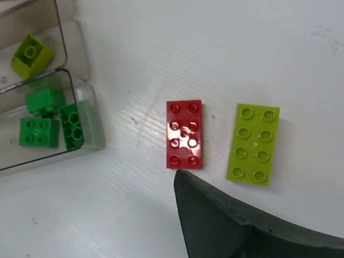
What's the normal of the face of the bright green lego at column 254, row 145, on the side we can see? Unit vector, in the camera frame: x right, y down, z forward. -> (-0.15, -0.14, -0.98)
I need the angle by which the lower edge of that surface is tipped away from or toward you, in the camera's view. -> toward me by 6°
